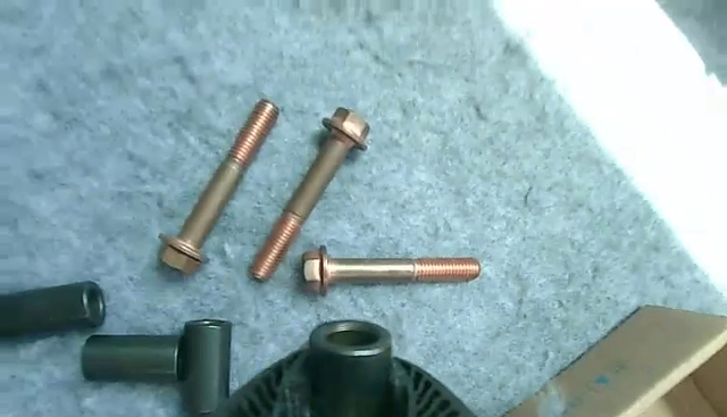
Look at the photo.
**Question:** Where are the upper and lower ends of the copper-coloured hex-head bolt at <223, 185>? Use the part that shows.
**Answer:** <272, 103> and <173, 268>

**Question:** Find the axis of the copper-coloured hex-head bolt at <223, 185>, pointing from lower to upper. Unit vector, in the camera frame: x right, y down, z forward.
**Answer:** (0.47, -0.85, 0.23)

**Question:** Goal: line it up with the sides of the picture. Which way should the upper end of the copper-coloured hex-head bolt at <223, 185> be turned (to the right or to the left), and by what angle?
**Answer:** turn it left by 31°

